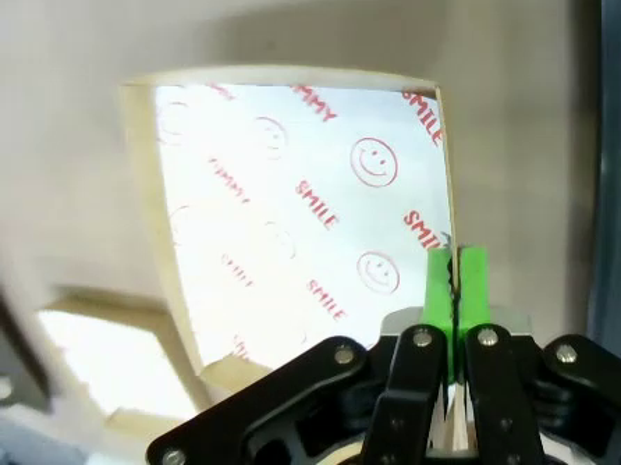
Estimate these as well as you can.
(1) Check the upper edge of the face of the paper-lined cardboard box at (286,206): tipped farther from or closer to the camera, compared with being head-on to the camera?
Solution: closer to the camera
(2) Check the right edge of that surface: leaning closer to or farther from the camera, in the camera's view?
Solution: closer to the camera
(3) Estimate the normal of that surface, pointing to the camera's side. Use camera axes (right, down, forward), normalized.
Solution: [-0.31, 0.50, -0.81]
